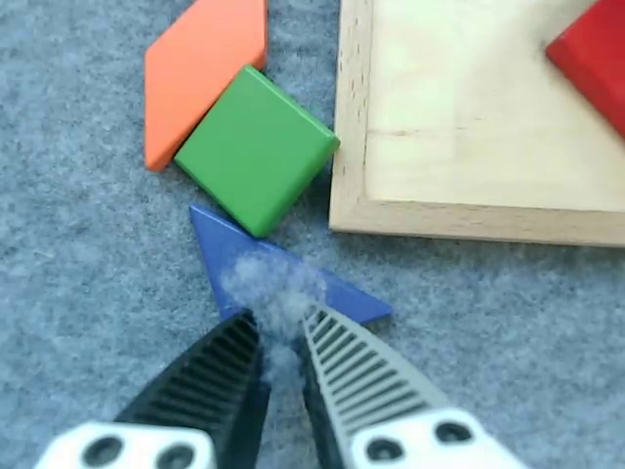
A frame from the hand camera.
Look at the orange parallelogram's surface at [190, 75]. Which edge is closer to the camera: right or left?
the right edge
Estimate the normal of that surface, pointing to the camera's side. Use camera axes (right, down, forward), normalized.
[-0.10, -0.07, -0.99]
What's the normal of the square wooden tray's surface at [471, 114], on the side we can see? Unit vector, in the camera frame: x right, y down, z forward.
[-0.02, -0.09, -1.00]
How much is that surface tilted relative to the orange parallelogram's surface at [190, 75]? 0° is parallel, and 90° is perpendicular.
5 degrees
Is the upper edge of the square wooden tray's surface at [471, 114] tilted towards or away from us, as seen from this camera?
away from us
